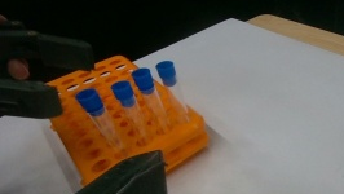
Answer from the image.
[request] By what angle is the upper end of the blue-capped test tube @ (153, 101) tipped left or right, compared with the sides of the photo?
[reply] Left by 26 degrees.
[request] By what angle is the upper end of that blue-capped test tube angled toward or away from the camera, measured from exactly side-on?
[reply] Toward by 37 degrees.
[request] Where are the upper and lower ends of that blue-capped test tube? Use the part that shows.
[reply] (138, 69) and (168, 131)
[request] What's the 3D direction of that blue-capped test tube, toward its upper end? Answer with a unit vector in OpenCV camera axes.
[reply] [-0.28, -0.75, -0.59]
